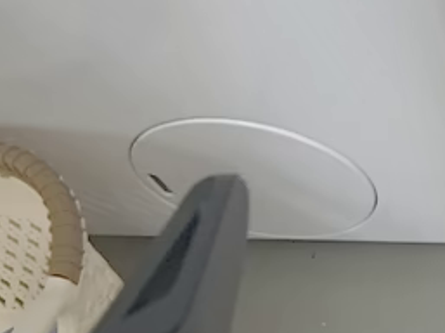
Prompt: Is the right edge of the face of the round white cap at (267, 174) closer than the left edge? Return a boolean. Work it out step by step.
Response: Normal (right, down, forward): x=-0.22, y=0.88, z=-0.43
Result: True

